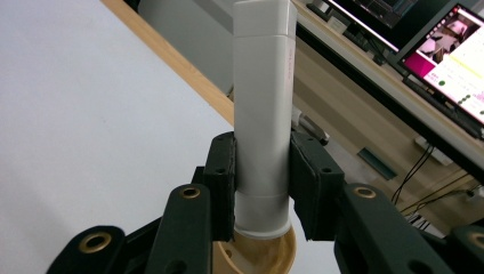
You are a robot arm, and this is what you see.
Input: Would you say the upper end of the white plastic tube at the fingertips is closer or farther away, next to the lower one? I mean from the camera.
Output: Closer.
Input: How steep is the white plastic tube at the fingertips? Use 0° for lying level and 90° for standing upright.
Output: 51°.
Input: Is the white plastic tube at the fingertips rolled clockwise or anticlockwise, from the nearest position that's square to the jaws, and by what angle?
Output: Anticlockwise by 1°.
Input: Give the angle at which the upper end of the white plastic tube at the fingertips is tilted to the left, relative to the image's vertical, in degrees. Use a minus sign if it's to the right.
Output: 0
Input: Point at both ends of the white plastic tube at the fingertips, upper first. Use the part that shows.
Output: (262, 0) and (261, 238)
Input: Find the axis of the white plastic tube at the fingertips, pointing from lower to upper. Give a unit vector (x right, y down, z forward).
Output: [-0.01, -0.97, -0.25]
